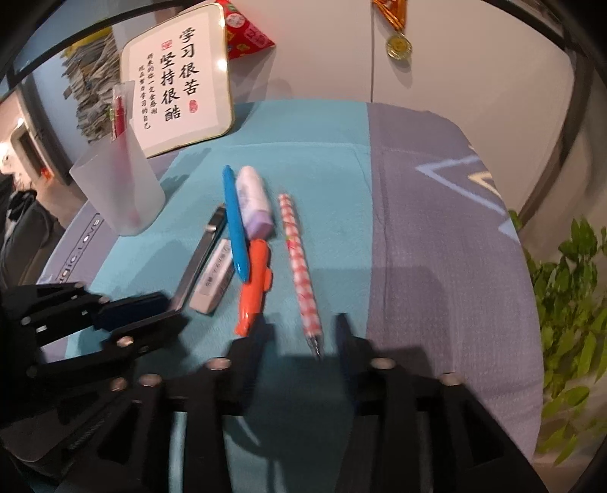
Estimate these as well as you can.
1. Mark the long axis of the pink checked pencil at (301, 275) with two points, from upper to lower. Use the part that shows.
(284, 193) and (318, 357)
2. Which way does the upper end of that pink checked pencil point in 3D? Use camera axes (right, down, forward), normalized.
[-0.18, -0.79, 0.58]
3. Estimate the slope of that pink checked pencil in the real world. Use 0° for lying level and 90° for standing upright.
1 degree
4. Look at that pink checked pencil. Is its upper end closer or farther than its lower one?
Farther
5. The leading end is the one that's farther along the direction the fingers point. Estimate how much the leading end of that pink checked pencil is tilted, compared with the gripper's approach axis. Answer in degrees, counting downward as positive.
-42
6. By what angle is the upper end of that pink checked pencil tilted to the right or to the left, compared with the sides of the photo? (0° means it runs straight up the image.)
12 degrees left
